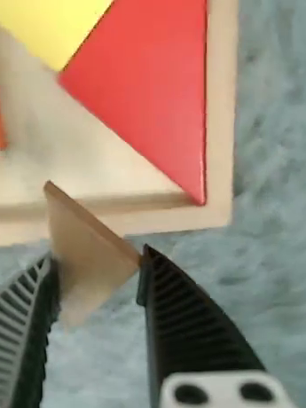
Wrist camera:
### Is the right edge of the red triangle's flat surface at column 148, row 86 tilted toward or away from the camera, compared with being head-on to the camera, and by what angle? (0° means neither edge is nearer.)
3° away

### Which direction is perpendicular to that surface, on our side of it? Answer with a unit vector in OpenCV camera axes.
x=0.06, y=0.38, z=-0.92

